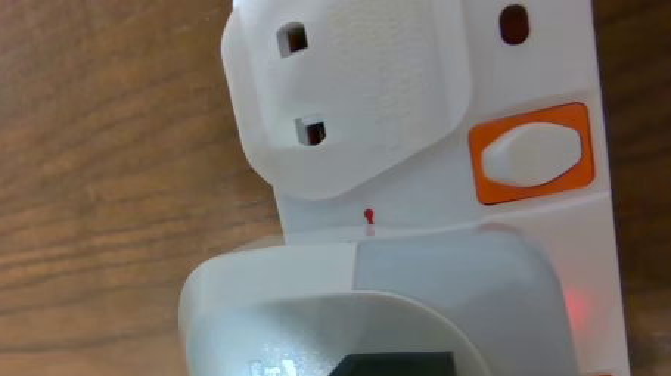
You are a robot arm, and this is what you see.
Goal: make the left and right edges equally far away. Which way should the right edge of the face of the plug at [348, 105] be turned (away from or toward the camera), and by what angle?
Turn it 15 deg away from the camera
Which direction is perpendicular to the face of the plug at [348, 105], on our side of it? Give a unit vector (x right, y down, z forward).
[-0.29, 0.11, -0.95]
